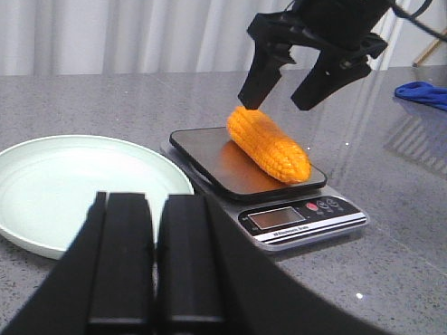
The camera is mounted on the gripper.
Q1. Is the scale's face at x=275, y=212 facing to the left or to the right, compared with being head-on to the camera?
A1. to the right

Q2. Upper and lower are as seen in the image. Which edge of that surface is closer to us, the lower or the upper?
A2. the lower edge

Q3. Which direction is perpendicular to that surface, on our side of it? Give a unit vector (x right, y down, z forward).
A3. (0.24, -0.83, -0.50)

